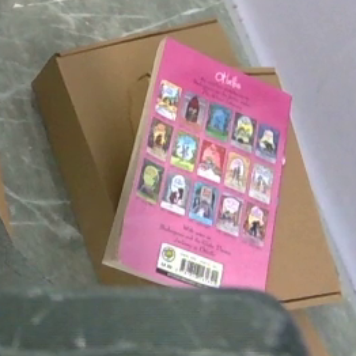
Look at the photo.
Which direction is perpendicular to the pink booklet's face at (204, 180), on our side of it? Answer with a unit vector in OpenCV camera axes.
[0.53, -0.23, -0.82]
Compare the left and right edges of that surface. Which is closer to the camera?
the left edge
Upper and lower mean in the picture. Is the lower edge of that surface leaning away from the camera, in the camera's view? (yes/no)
no
